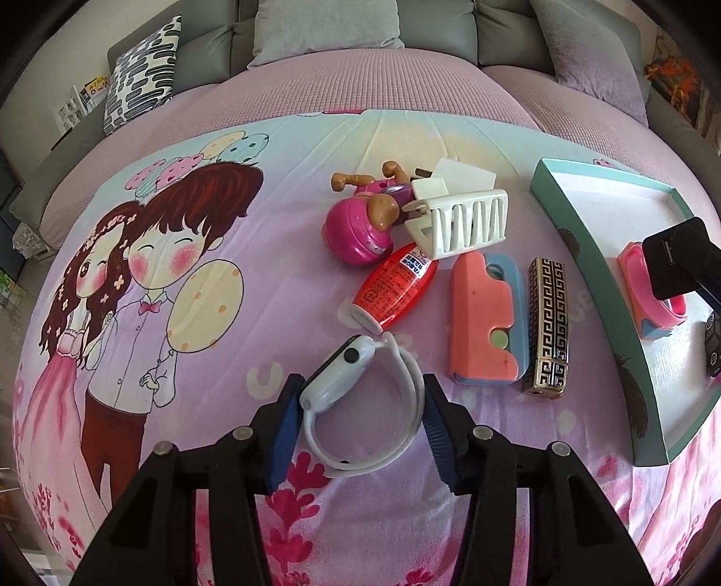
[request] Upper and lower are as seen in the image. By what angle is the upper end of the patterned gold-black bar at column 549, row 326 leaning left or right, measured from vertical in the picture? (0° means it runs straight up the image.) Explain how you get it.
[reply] Ends: upper column 545, row 257; lower column 546, row 396
Result: 1° left
